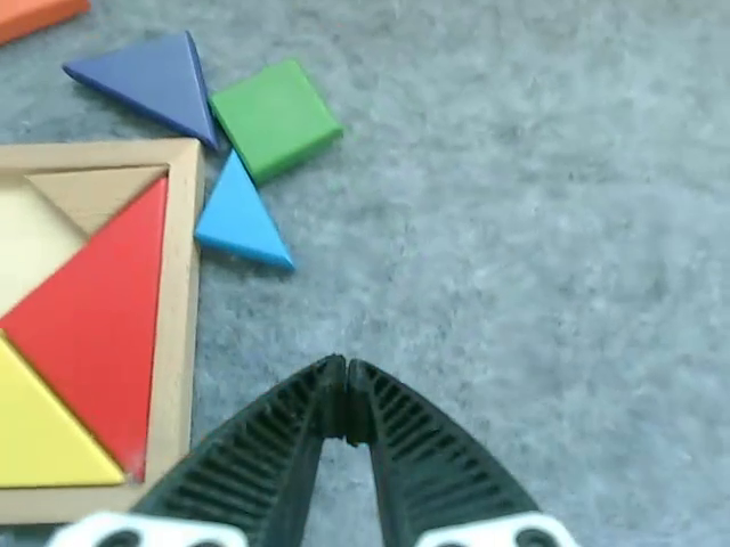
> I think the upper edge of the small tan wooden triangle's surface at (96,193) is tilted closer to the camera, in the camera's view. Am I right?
no
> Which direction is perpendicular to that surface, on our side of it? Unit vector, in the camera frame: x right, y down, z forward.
x=-0.02, y=-0.29, z=-0.96
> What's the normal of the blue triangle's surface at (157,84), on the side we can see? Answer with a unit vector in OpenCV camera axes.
x=-0.04, y=-0.26, z=-0.96
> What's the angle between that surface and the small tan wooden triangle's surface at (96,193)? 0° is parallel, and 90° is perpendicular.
2 deg
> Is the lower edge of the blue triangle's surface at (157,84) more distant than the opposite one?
no
